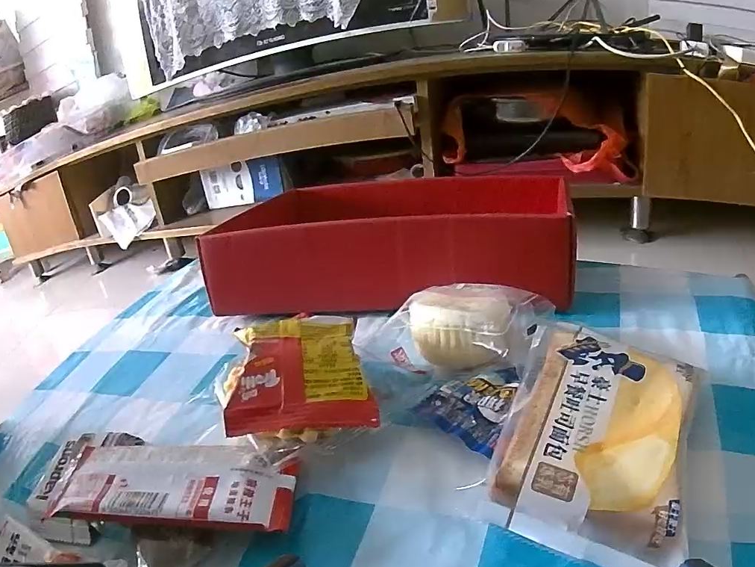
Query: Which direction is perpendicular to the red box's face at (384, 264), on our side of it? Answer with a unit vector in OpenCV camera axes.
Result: x=-0.28, y=0.35, z=-0.89
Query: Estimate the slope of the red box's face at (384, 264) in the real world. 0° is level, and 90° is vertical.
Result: 82 degrees
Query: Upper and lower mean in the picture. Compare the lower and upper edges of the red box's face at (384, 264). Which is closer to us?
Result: the upper edge
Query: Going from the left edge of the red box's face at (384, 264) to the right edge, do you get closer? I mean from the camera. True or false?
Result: true
